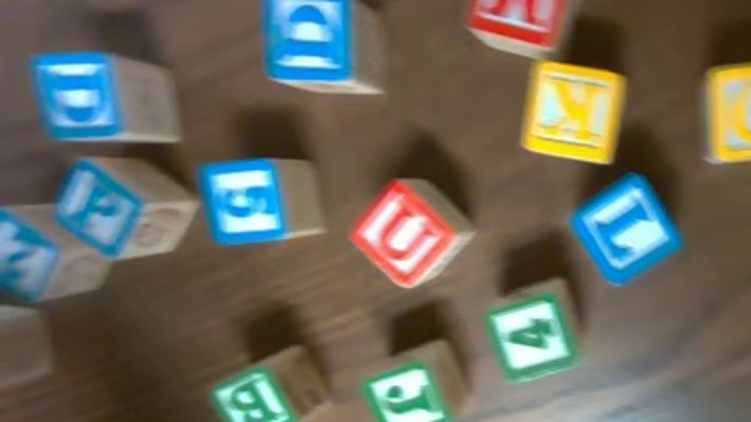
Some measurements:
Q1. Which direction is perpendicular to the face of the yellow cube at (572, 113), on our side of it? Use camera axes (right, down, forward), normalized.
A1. x=-0.38, y=0.10, z=-0.92

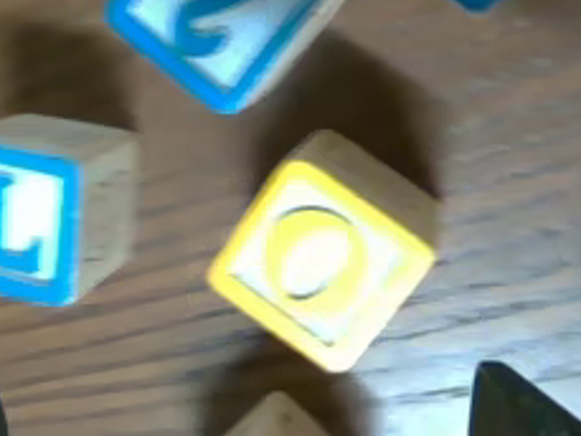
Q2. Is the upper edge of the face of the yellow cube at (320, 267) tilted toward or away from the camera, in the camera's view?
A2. toward

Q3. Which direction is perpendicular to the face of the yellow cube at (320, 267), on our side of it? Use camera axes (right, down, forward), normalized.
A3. x=-0.20, y=0.31, z=-0.93

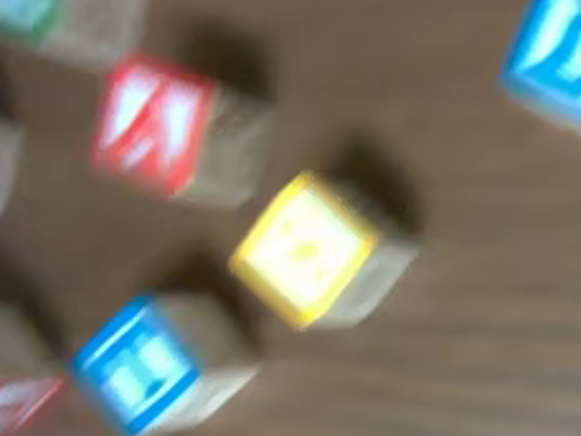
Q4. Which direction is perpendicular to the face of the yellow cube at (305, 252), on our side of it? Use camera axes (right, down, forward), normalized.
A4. x=-0.52, y=-0.06, z=-0.85

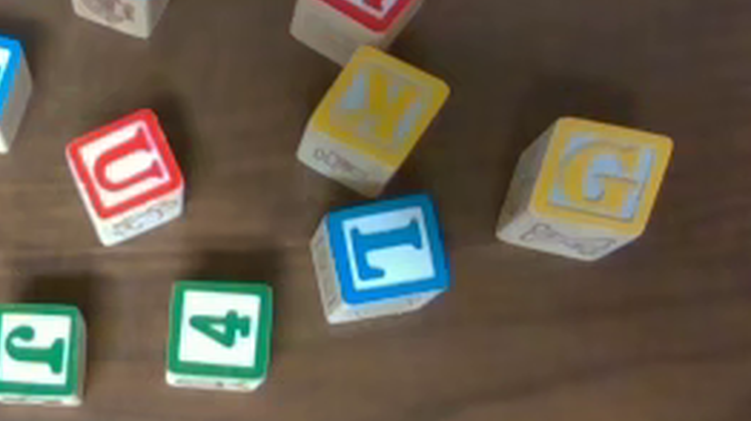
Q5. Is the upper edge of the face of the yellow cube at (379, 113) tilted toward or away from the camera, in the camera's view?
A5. away

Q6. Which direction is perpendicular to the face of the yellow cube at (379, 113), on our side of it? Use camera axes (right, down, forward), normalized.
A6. x=0.19, y=-0.26, z=-0.95

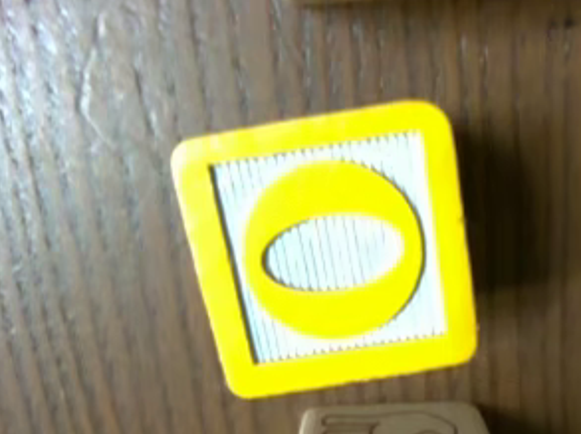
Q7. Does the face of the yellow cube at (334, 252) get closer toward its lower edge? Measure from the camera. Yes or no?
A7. no

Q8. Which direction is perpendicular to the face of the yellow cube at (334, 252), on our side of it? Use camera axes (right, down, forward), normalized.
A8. x=-0.11, y=0.12, z=-0.99

